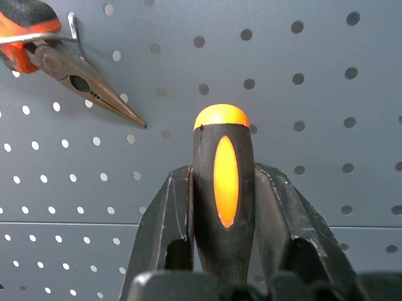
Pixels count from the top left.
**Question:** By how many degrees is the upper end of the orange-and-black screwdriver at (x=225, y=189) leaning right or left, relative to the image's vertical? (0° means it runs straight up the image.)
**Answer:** left by 2 degrees

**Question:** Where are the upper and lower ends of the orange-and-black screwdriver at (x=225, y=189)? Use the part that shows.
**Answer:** (x=222, y=104) and (x=229, y=282)

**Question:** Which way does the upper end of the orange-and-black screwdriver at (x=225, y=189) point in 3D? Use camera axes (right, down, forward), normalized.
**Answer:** (-0.02, -0.98, 0.18)

